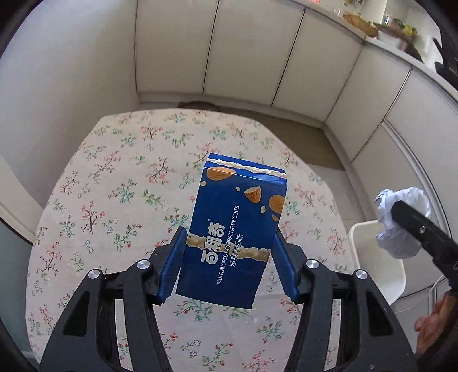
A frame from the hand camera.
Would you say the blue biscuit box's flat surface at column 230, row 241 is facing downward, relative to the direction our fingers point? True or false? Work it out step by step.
Normal (right, down, forward): (-0.01, -0.05, -1.00)
Fingers: (-0.01, -0.26, 0.97)
Result: False.
